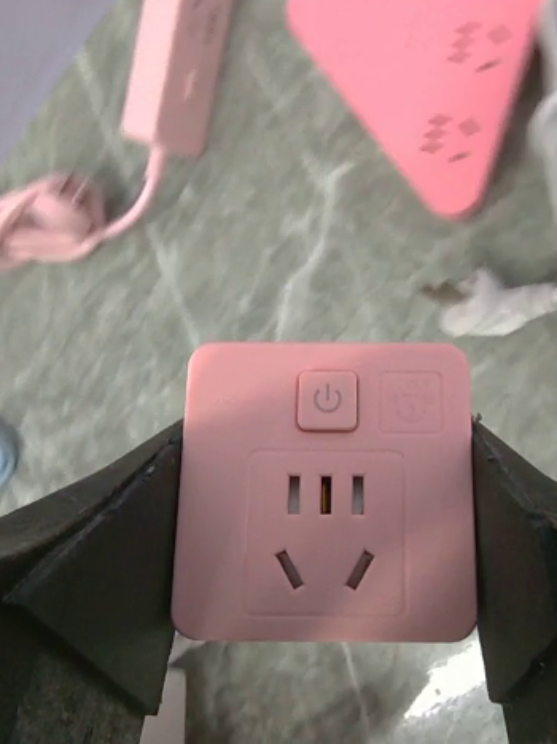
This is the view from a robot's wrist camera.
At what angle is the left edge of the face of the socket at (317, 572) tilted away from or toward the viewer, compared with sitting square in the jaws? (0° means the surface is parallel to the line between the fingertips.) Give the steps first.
Normal (right, down, forward): (-0.12, -0.22, -0.97)
Line between the fingertips: (0.99, 0.00, -0.13)
Result: 0 degrees
